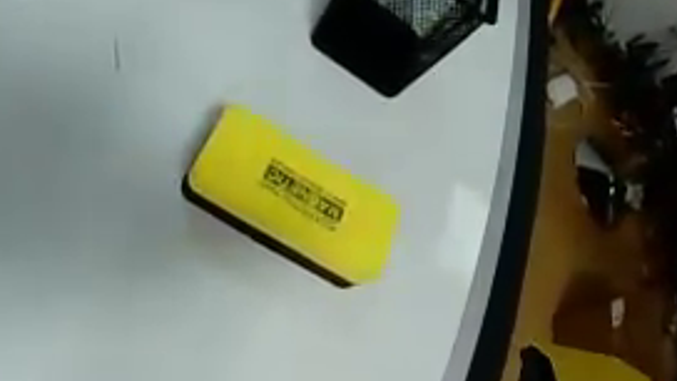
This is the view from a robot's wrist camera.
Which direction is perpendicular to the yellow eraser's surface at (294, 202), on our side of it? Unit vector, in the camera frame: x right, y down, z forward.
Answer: (0.45, -0.32, -0.84)
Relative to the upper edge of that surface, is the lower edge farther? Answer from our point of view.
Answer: nope
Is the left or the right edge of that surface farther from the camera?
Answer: the right edge
